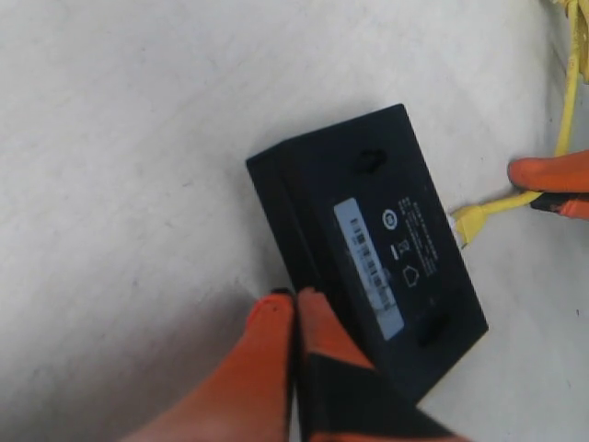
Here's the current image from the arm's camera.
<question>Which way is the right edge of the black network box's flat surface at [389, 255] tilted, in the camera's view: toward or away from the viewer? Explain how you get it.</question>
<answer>Normal (right, down, forward): x=0.58, y=-0.14, z=-0.80
Result: away from the viewer</answer>
